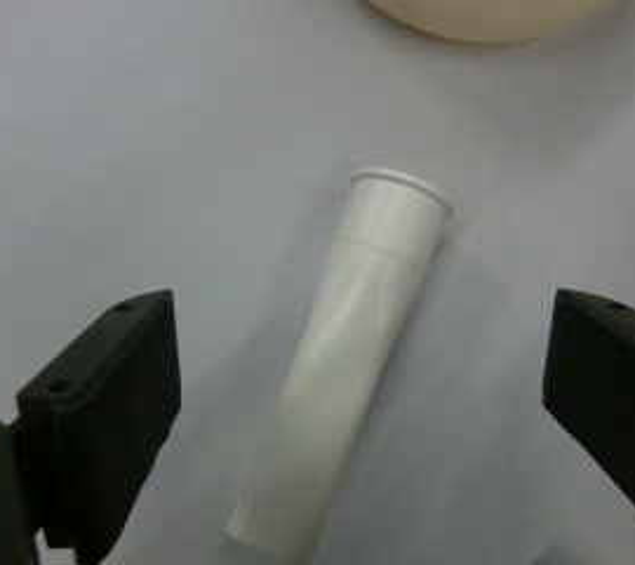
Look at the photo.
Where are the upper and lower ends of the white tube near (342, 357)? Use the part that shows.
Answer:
(413, 176) and (264, 553)
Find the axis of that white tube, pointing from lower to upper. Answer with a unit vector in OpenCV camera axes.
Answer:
x=0.37, y=-0.92, z=0.09
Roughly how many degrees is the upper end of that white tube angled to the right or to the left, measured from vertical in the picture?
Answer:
22 degrees right.
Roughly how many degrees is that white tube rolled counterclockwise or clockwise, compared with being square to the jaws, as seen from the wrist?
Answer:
24 degrees CW.
